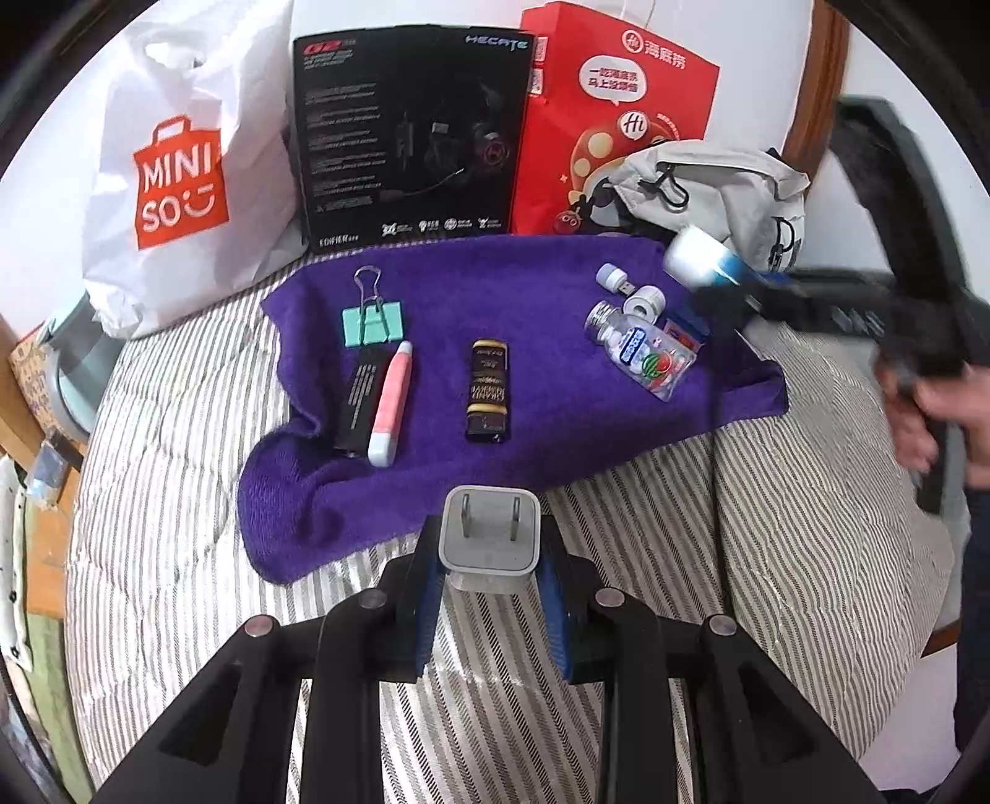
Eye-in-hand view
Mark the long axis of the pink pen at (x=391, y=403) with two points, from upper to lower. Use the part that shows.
(x=406, y=340) and (x=379, y=467)
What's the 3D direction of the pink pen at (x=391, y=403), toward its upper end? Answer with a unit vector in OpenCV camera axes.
x=0.01, y=-0.77, z=0.63
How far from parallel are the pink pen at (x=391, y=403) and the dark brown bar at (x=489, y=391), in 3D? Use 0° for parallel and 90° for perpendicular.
1°
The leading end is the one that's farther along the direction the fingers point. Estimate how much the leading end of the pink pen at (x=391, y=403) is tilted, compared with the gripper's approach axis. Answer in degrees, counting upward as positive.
39
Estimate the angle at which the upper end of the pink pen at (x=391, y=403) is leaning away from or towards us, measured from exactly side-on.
39° away from us
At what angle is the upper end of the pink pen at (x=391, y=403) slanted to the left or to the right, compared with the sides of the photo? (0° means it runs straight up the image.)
12° to the right
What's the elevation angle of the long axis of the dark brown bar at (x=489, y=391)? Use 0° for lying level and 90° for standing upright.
1°
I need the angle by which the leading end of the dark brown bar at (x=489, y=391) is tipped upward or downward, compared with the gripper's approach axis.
40° upward
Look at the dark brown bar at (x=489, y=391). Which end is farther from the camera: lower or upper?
The upper end
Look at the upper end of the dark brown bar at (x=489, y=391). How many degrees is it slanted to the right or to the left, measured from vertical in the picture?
3° to the right
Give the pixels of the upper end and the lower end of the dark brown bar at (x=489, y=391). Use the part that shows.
(x=492, y=339) and (x=486, y=442)
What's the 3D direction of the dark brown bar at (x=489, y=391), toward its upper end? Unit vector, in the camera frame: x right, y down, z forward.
x=0.03, y=-0.78, z=0.63
